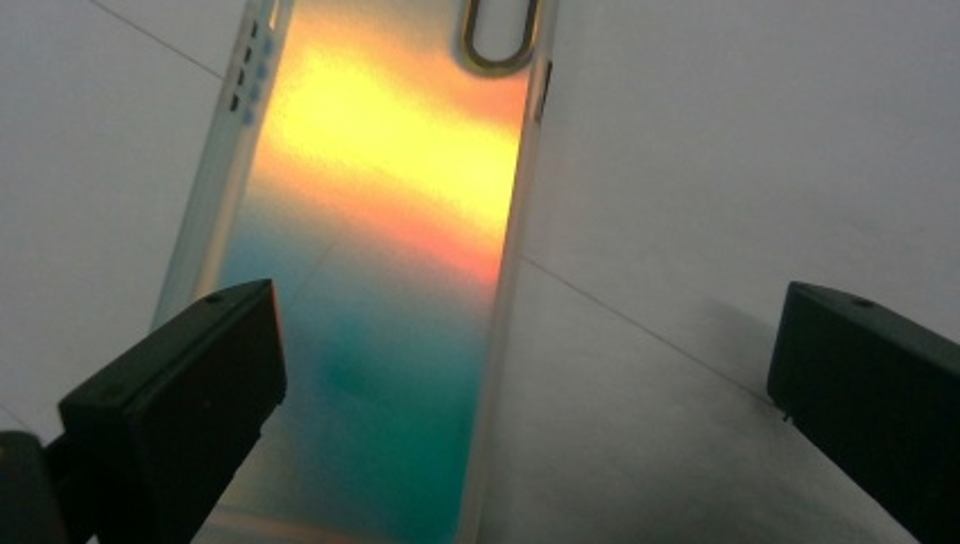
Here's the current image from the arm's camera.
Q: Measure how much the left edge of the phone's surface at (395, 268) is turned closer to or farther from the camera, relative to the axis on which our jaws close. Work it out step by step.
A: Normal (right, down, forward): (-0.08, -0.18, -0.98)
Line between the fingertips: (1.00, 0.01, 0.01)
Result: Farther from the camera by 5°.
